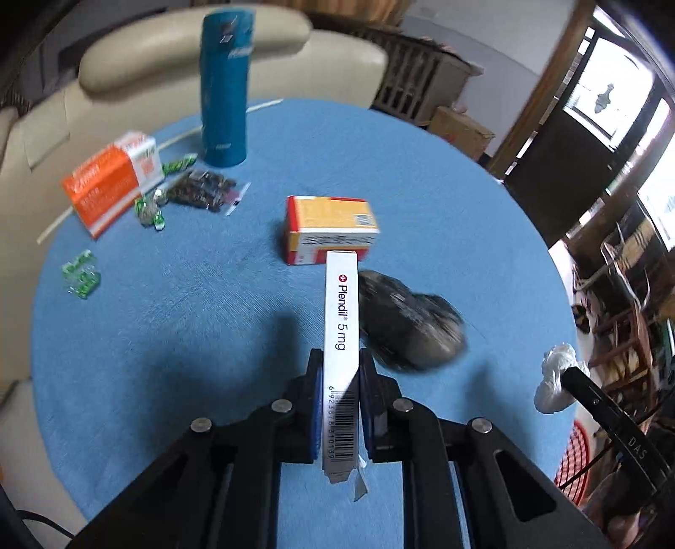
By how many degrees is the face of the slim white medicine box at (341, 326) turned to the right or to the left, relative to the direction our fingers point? 8 deg right
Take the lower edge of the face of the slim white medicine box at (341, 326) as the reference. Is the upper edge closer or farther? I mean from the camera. Farther
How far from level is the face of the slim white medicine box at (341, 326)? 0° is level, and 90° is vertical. 11 deg
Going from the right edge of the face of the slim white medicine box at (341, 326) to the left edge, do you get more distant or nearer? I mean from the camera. Nearer
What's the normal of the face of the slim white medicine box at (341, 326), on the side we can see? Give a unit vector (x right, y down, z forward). [0.13, -0.40, -0.91]
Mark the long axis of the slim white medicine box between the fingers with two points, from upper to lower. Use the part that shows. (339, 250) and (340, 483)
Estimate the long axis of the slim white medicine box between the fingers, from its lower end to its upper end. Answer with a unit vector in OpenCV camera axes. [0.00, -0.93, 0.38]
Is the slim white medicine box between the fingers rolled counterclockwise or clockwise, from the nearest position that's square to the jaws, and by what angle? 0 deg
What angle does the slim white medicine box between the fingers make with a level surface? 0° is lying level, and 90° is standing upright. 11 deg
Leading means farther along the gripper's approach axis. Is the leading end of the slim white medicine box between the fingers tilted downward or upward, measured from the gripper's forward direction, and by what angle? 56 deg up
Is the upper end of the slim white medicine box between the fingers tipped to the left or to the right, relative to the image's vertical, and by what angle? 0 deg
